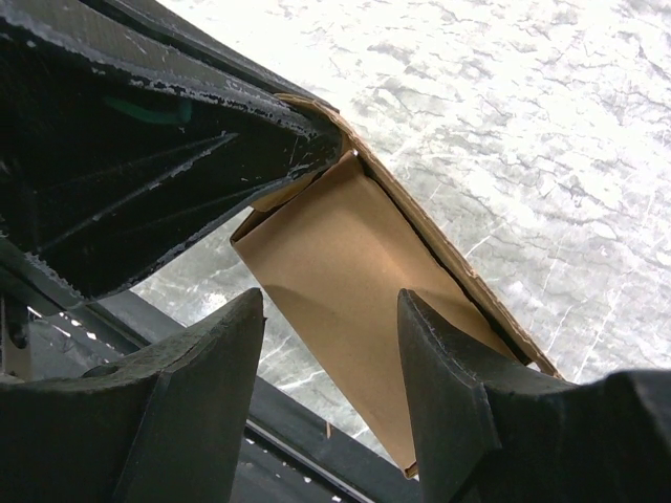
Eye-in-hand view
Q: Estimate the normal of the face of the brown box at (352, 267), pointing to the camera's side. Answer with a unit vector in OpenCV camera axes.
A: [-0.03, 0.16, -0.99]
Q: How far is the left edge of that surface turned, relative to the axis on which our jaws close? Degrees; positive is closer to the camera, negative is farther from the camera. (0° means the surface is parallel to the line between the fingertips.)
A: 0
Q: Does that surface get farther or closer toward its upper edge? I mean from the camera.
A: Closer.
